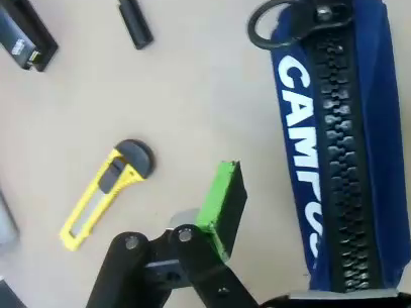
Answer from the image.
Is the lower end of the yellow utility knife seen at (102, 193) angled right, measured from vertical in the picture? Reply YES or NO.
NO
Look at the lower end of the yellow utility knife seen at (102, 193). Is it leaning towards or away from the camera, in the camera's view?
Away.
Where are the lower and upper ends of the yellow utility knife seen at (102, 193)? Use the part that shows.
(63, 244) and (143, 143)
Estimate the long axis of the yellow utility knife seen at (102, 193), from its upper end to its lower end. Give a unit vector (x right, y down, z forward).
(-0.63, 0.64, 0.43)
